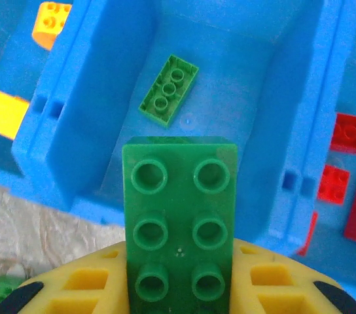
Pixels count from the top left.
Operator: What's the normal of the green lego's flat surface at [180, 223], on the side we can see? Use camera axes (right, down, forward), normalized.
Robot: [0.02, 0.12, -0.99]
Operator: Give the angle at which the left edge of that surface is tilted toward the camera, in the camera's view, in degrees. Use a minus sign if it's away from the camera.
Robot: 1
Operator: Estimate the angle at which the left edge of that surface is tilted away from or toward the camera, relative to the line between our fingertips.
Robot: 0°
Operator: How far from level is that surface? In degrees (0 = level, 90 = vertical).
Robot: 15°
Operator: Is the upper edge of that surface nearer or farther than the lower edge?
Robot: nearer
